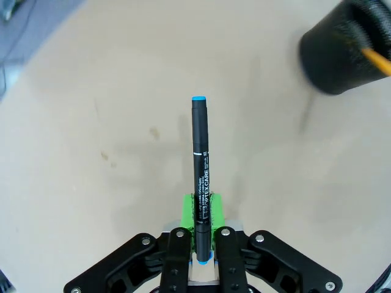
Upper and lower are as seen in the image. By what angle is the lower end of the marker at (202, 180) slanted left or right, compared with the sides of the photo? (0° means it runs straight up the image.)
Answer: 0 degrees
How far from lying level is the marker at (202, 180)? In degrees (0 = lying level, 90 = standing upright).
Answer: 3 degrees
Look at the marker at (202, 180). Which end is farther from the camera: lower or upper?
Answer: the lower end
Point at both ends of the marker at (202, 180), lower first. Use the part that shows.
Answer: (202, 264) and (201, 96)
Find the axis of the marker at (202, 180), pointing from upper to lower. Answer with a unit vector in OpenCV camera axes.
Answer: [0.01, 1.00, 0.10]
